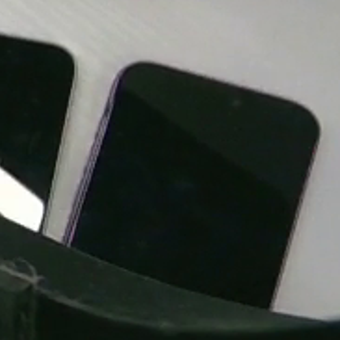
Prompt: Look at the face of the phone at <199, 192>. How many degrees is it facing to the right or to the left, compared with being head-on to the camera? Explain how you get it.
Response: Normal (right, down, forward): x=0.24, y=-0.17, z=-0.96
Result: Right by 15°

